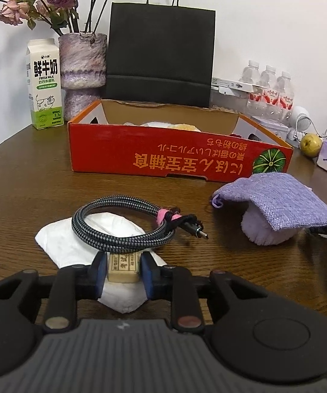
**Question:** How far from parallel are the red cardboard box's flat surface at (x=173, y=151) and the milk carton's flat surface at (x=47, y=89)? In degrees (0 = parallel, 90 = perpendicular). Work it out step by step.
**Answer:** Normal (right, down, forward): x=0.06, y=0.58, z=-0.81
Other normal: x=0.64, y=0.46, z=-0.62
Result: 36 deg

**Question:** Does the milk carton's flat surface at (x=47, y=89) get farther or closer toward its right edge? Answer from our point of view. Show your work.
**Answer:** Normal (right, down, forward): x=0.64, y=0.46, z=-0.62
Result: farther

